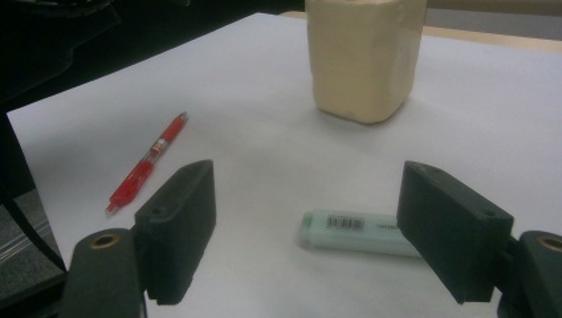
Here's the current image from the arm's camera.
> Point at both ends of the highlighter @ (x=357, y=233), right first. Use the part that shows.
(x=419, y=240) and (x=300, y=225)
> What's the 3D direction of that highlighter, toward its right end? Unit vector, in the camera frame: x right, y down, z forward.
[0.96, 0.06, -0.29]
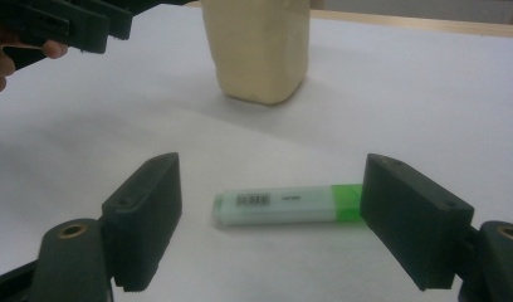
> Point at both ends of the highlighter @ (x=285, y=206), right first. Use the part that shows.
(x=363, y=200) and (x=212, y=211)
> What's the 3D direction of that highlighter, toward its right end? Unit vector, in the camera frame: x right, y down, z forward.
[0.99, -0.10, -0.08]
